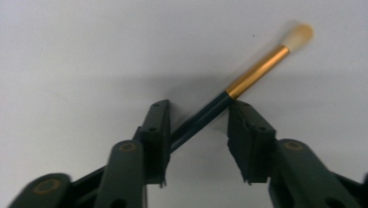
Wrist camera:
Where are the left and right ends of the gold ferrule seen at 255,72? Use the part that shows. 229,95 and 286,47
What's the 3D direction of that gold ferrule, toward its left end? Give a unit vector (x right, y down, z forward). [-0.75, 0.65, 0.13]
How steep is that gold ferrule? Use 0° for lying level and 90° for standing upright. 4°
